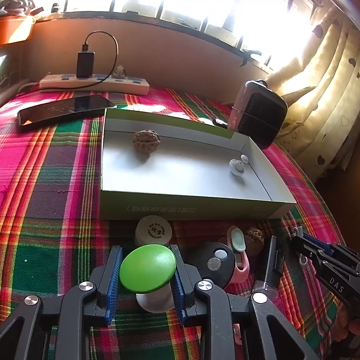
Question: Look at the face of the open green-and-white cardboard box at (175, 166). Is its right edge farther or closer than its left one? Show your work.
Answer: Normal (right, down, forward): [0.35, -0.69, -0.64]
Result: Farther.

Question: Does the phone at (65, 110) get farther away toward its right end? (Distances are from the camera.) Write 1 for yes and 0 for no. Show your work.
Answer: Ends: right (114, 102); left (18, 123)
Axis, left to right (right, down, forward): [0.65, -0.29, 0.70]
Result: 1

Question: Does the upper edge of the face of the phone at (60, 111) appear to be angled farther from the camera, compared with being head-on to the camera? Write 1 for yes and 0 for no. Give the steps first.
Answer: Normal (right, down, forward): [0.34, -0.71, -0.62]
Result: 1

